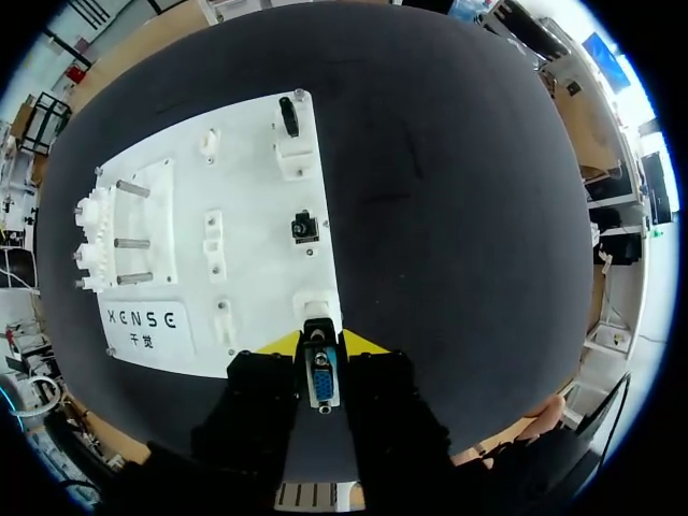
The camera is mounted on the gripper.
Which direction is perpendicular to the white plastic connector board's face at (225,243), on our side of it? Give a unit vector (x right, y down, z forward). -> [0.09, 0.02, -1.00]
